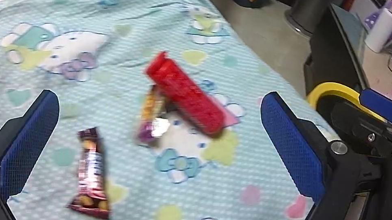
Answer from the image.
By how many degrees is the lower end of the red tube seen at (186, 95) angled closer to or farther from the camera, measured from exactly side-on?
farther by 17 deg
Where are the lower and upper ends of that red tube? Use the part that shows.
(220, 131) and (152, 60)
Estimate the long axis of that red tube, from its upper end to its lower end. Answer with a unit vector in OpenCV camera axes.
(0.65, 0.68, 0.35)
